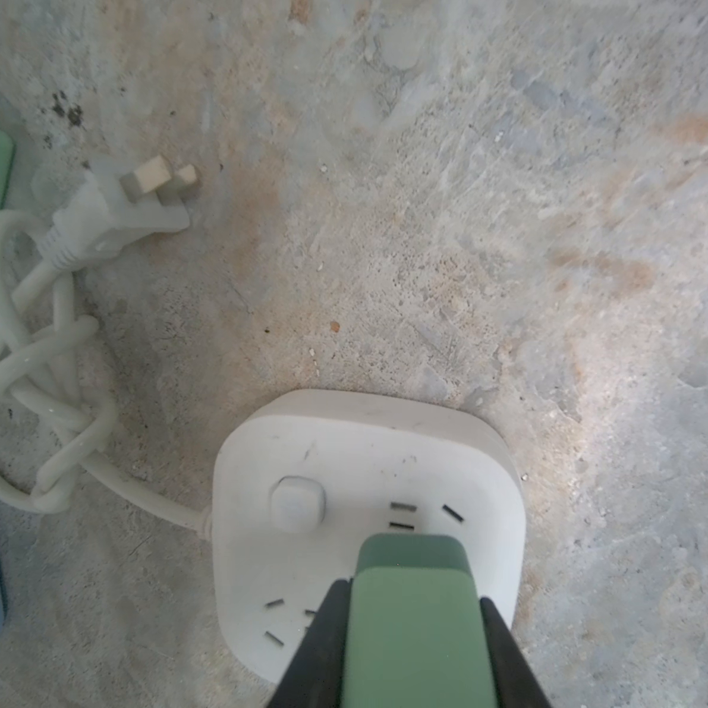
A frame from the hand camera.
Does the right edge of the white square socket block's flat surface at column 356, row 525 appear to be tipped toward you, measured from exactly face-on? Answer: Yep
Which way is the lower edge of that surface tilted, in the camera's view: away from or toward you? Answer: Away
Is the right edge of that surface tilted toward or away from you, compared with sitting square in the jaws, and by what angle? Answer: Toward by 8 degrees
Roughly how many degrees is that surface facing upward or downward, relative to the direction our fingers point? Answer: Up by 12 degrees
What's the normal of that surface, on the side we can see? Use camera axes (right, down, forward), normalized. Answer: (-0.25, 0.21, -0.95)
